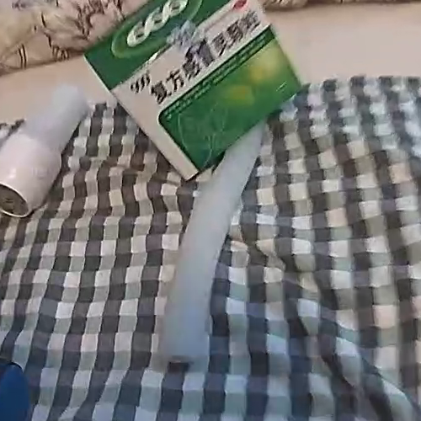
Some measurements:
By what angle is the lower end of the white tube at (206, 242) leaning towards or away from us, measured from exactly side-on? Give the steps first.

Ends: lower (168, 366); upper (245, 117)
Axis, upper to lower (right, down, forward): (-0.26, 0.80, -0.54)
Result: towards by 32°

